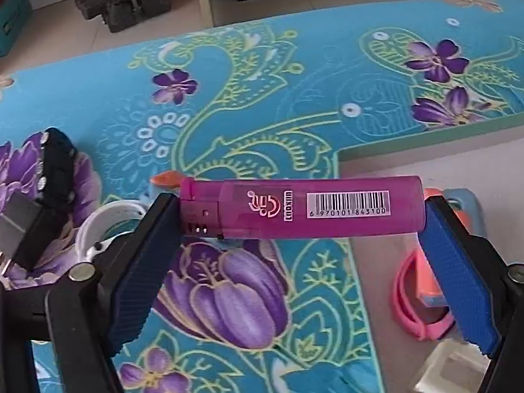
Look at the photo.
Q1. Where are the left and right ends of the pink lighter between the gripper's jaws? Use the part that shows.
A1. (179,206) and (424,205)

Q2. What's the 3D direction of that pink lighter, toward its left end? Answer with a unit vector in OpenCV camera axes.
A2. [-1.00, -0.01, 0.02]

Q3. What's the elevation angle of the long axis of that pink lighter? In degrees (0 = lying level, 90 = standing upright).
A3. 6 degrees.

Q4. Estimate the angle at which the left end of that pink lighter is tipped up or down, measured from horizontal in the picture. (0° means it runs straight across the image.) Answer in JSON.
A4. {"direction": "none", "degrees": 0}

